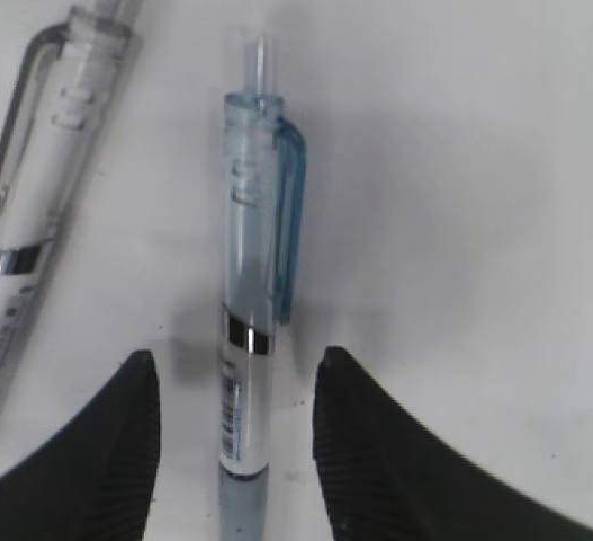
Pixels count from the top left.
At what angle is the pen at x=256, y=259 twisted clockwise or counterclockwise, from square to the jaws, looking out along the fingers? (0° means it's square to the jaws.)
2° clockwise
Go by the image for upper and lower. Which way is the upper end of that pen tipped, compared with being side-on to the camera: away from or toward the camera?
toward the camera
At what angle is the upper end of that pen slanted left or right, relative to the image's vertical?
3° right
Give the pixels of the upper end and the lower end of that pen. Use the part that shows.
x=268, y=33 and x=245, y=488
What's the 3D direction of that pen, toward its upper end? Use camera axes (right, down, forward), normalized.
x=0.07, y=-0.93, z=-0.36
